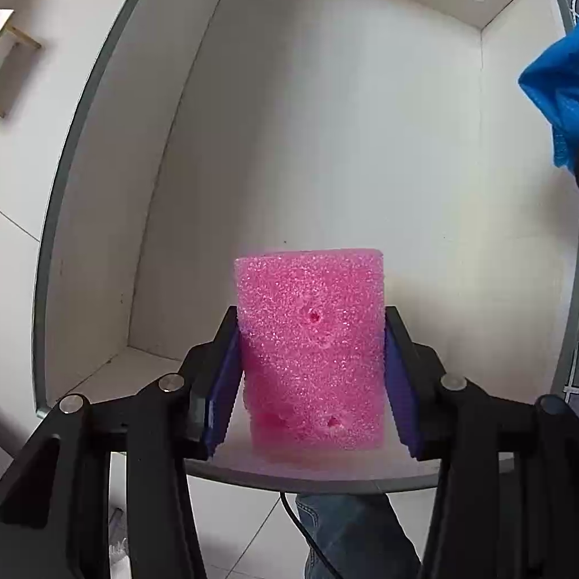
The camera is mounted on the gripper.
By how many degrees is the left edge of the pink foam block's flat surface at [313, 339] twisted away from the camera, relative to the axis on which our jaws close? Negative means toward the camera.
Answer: 5
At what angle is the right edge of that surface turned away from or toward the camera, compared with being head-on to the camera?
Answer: Toward the camera by 4°
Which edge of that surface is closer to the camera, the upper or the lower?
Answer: The upper edge
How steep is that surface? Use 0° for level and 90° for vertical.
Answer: 12°
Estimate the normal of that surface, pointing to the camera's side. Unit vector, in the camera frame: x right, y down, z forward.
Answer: x=-0.13, y=0.14, z=-0.98
